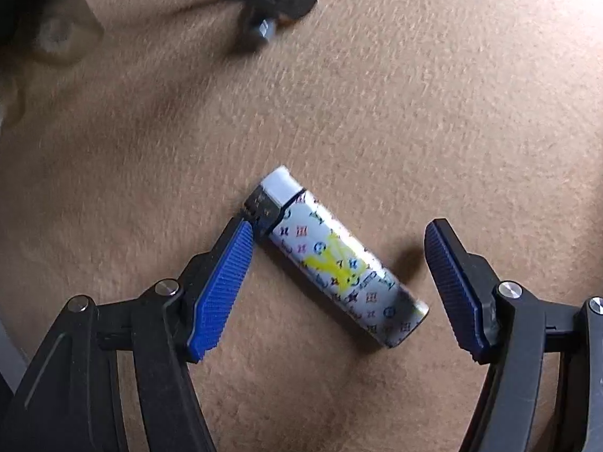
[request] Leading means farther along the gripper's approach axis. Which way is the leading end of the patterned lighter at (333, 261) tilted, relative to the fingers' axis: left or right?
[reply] Left.
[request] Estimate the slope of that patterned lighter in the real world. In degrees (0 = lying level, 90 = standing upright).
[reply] 1 degree.
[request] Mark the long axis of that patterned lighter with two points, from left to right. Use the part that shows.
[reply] (258, 183) and (411, 333)
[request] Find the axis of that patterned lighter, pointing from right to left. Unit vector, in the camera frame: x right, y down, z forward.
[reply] [-0.69, -0.72, 0.10]
